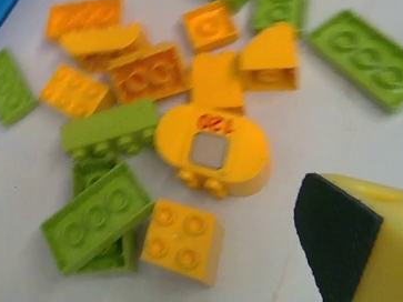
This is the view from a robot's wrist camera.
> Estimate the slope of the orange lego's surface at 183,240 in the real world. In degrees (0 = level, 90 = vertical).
4 degrees
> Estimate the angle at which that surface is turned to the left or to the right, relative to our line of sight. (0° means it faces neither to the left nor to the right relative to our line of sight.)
to the left by 10 degrees
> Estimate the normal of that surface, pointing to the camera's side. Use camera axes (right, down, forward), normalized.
(-0.13, -0.24, -0.96)
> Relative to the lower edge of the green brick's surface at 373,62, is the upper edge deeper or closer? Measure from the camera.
deeper
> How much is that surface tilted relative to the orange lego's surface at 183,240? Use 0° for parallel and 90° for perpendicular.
5 degrees
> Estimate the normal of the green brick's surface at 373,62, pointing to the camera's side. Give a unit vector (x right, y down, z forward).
(-0.19, -0.29, -0.94)
